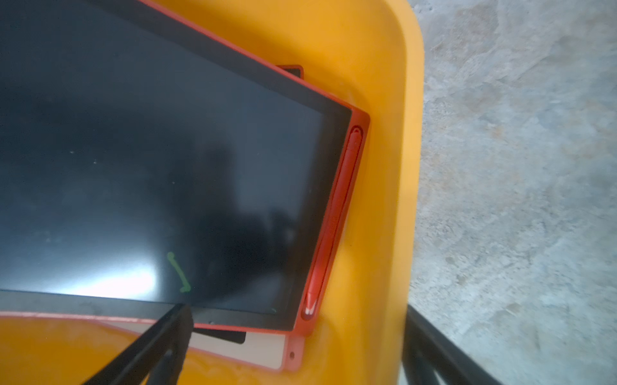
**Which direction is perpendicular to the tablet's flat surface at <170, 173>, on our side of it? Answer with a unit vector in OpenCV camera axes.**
(0.29, 0.06, -0.96)

